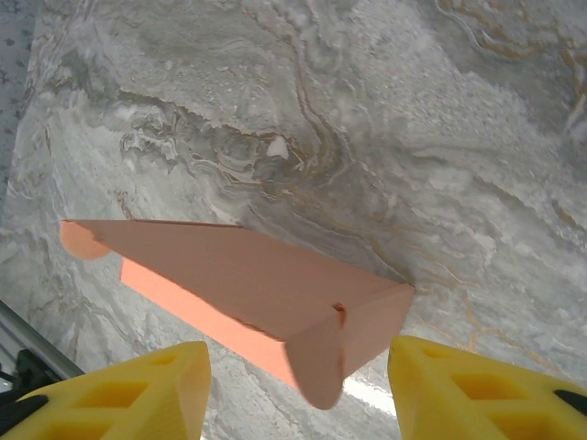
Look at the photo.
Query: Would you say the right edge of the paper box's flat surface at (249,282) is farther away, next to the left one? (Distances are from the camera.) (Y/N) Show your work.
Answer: Normal (right, down, forward): (0.22, -0.97, -0.11)
Result: Y
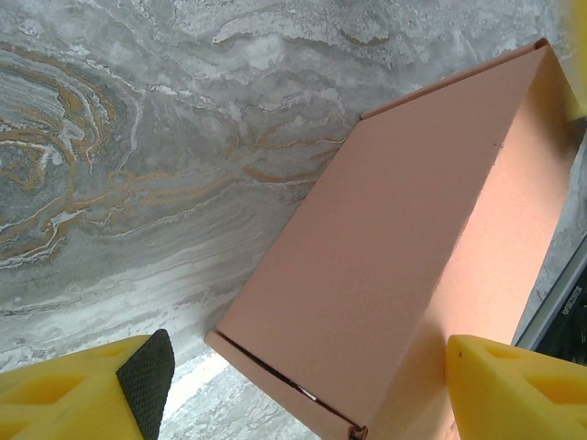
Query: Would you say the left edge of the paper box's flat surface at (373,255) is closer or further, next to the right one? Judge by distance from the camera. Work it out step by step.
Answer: Normal (right, down, forward): (-0.68, -0.62, -0.39)
Result: Further
